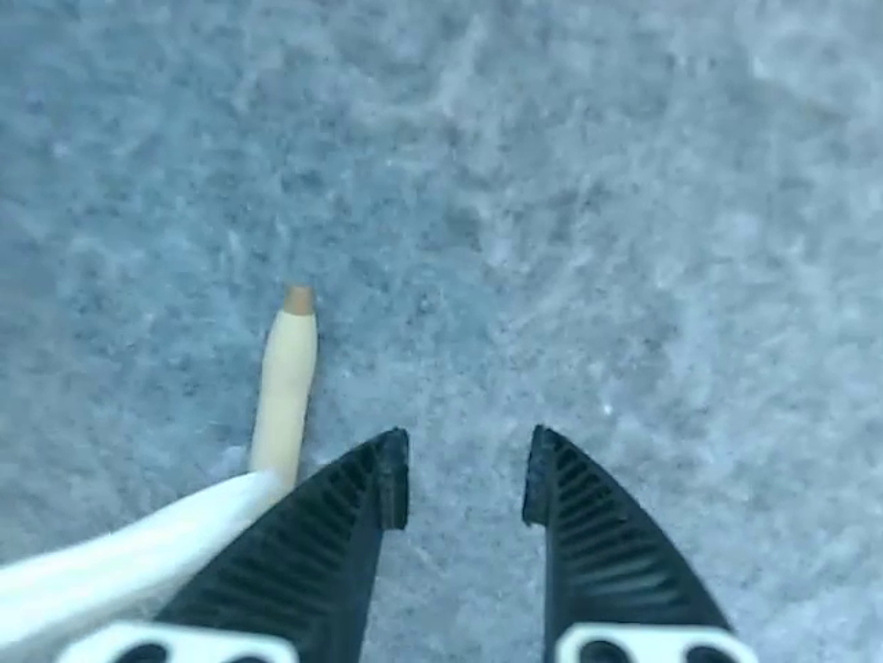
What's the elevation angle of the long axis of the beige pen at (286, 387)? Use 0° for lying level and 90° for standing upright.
1 degree
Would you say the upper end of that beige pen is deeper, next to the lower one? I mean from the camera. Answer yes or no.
no
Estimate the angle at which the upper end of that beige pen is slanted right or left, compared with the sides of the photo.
9 degrees right
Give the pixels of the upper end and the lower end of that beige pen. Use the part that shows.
(301, 286) and (269, 492)
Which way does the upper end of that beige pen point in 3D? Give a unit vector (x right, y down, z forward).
[0.22, -0.91, -0.35]
